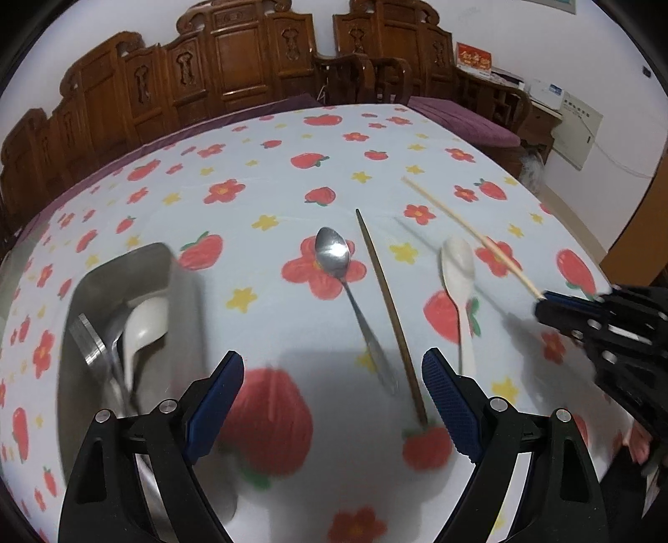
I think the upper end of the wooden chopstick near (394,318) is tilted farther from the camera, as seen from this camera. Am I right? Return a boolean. True
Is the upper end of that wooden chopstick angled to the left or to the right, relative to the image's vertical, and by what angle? 17 degrees to the left.
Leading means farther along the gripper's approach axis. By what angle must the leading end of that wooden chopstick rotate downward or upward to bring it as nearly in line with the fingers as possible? Turn it 39 degrees downward.
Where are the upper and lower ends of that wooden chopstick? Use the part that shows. (356,209) and (425,428)
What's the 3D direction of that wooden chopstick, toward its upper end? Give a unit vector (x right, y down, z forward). (-0.16, -0.77, 0.61)
